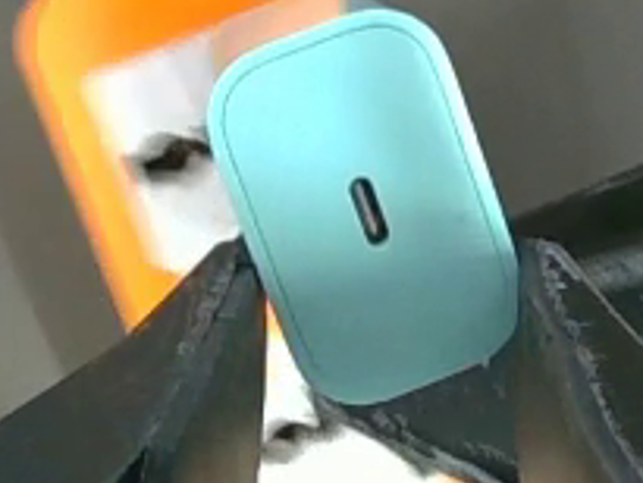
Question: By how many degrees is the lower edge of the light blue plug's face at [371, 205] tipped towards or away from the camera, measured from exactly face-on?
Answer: 13° away

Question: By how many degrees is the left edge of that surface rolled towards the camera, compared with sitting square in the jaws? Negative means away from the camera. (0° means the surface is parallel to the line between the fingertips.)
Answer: 3

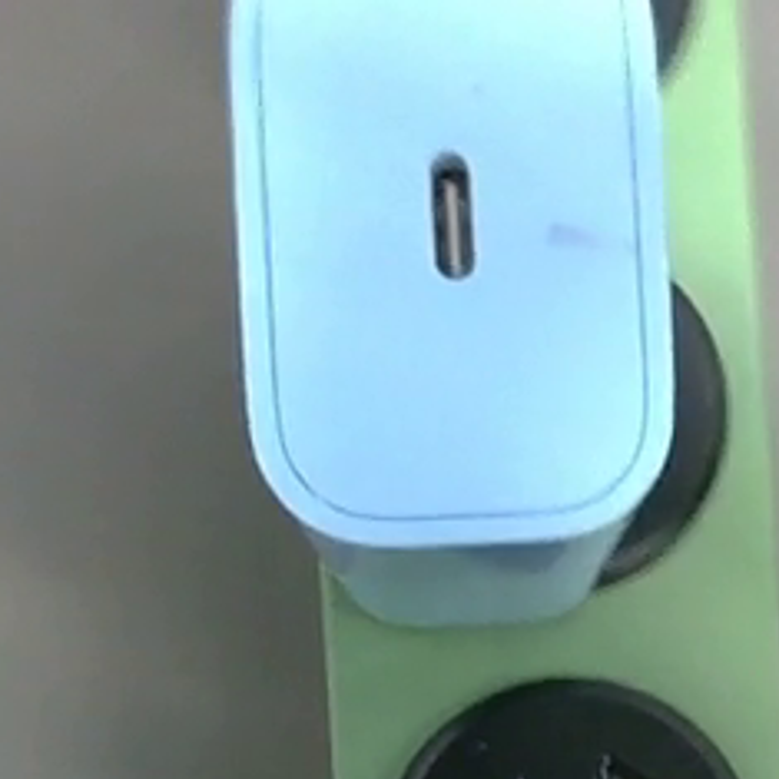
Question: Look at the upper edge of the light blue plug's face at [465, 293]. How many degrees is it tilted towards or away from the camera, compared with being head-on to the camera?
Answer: 18° away

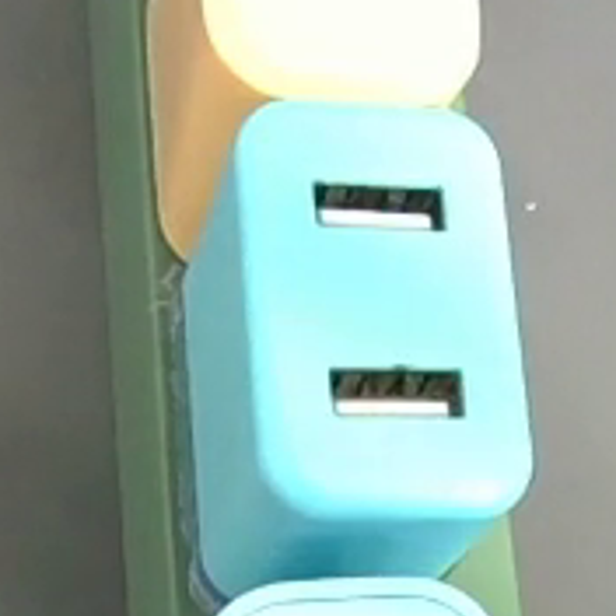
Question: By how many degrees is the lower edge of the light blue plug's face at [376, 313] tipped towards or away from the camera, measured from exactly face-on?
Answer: 25° towards

